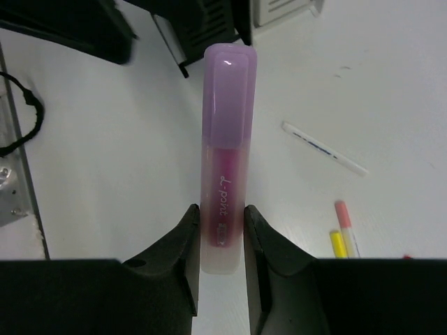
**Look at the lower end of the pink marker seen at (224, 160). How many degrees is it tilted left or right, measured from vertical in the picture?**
Left by 3 degrees.

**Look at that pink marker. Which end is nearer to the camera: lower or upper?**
The upper end.

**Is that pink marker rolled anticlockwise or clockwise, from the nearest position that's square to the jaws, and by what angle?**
Clockwise by 4 degrees.

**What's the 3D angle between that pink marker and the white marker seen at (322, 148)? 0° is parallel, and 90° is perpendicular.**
67 degrees.

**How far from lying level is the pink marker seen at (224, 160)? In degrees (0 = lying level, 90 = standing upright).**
30 degrees.

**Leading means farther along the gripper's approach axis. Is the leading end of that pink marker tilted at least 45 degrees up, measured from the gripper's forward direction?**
Yes.

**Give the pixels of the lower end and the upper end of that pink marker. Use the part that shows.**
(219, 273) and (230, 44)

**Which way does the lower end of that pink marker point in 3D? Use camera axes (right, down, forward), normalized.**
(-0.05, 0.94, 0.34)

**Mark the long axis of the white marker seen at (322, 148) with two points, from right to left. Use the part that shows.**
(367, 174) and (281, 124)

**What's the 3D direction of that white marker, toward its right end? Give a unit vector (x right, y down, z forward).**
(0.82, 0.53, -0.21)

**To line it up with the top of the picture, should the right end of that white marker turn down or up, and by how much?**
Turn it up by 30 degrees.

